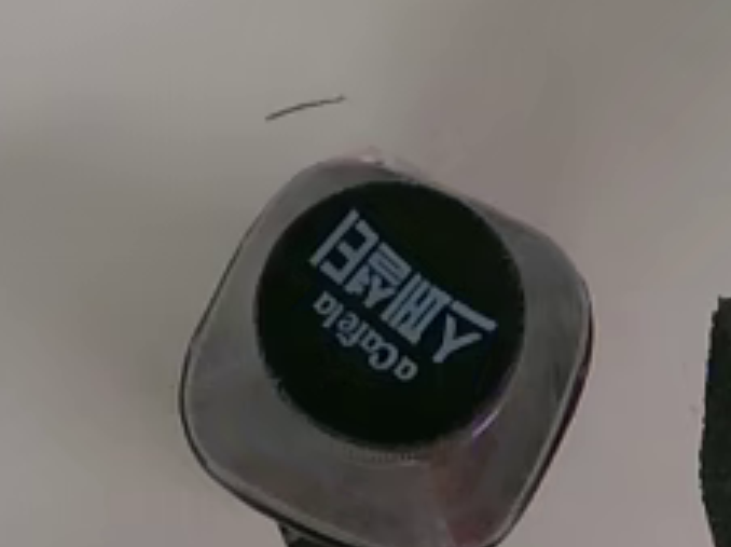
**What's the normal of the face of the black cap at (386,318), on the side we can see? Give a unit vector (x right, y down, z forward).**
[-0.02, -0.20, -0.98]

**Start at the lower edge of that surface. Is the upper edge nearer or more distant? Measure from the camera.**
More distant.

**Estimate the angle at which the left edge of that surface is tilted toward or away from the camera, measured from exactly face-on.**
0°.

